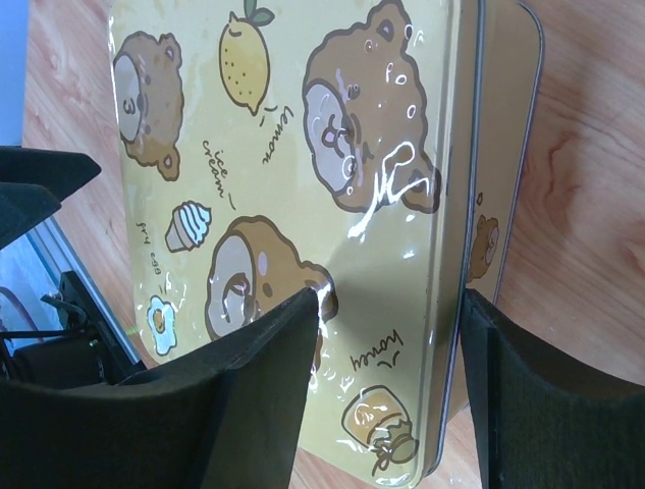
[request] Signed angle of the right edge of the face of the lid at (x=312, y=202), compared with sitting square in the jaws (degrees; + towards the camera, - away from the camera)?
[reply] 32
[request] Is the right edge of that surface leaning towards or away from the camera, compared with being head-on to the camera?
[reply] towards
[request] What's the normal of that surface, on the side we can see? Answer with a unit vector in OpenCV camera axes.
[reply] x=-0.68, y=0.17, z=-0.71
